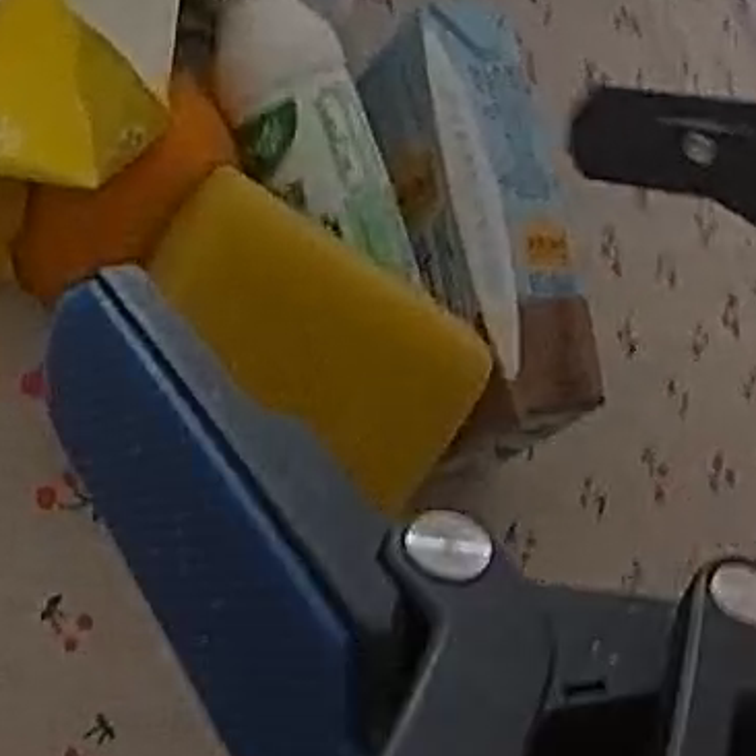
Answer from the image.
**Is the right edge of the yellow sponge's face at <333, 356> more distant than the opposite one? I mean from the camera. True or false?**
True

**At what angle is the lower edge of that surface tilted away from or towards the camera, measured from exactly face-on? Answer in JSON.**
{"direction": "away", "degrees": 16}

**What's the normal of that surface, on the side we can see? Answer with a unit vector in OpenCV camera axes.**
x=0.35, y=0.28, z=-0.89

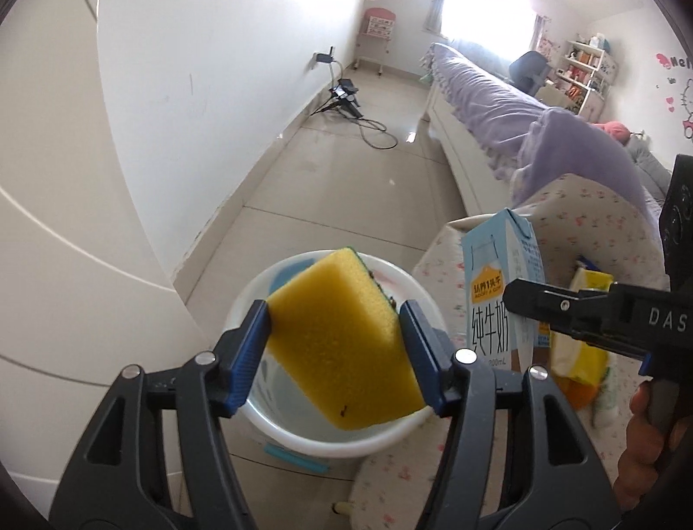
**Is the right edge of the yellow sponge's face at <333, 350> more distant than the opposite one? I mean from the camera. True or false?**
False

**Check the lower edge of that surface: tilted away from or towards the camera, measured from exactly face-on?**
Away

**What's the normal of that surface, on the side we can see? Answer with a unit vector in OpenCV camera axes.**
x=-0.15, y=0.08, z=-0.99

